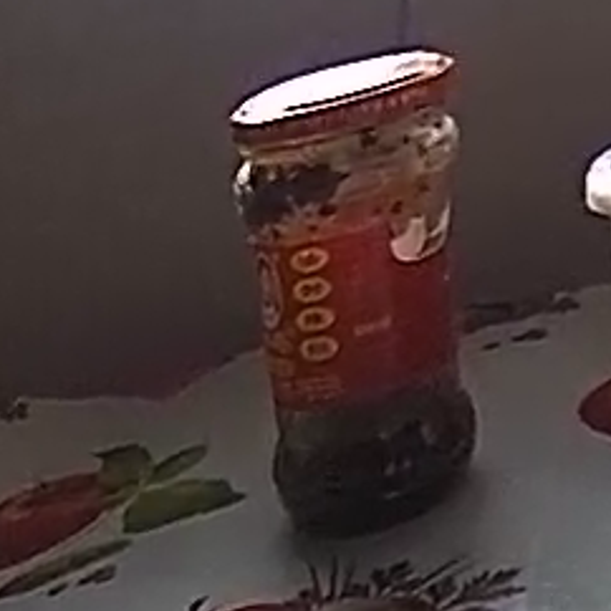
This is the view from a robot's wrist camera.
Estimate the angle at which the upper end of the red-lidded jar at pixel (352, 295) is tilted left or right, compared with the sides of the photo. Left by 3°.
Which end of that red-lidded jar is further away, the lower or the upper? Lower.
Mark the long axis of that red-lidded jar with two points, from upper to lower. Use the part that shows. (348, 61) and (373, 529)
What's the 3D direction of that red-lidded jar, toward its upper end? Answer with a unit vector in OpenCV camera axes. [-0.16, -0.94, -0.29]
